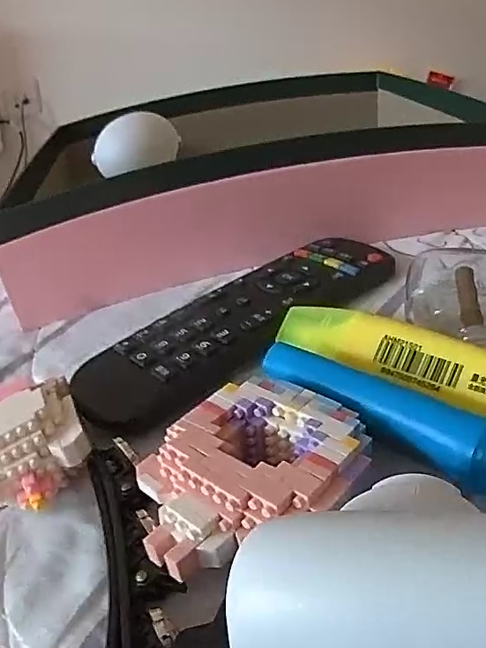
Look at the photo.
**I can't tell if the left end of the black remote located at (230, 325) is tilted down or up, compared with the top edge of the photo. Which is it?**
down

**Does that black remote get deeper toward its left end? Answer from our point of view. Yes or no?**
no

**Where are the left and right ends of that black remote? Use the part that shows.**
(86, 423) and (381, 237)

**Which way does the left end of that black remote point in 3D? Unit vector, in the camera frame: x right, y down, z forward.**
x=-0.71, y=0.44, z=-0.55

